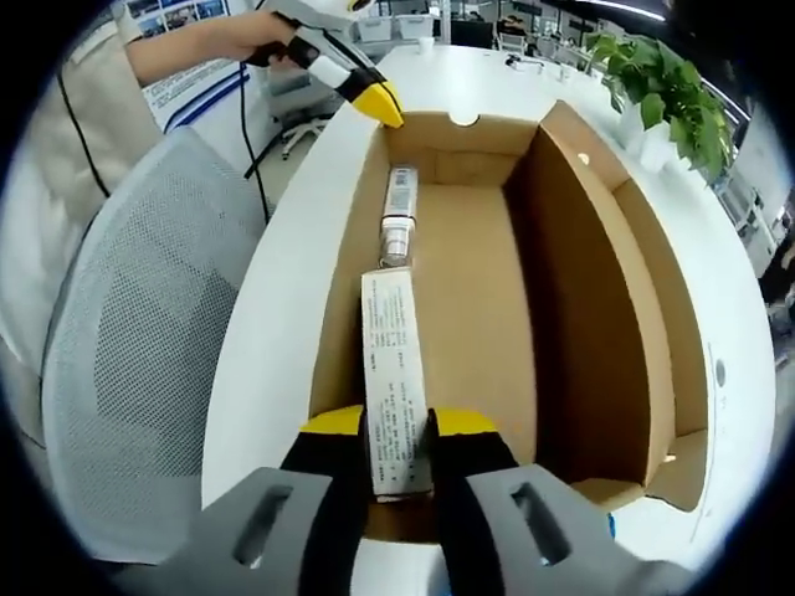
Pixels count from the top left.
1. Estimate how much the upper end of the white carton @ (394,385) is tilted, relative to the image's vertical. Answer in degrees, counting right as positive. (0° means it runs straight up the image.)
-5
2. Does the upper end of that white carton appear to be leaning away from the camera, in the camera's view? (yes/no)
yes
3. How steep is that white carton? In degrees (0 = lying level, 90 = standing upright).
0°
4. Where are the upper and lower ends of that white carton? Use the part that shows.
(386,268) and (404,499)
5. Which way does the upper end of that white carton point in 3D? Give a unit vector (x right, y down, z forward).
(-0.08, -0.88, 0.47)
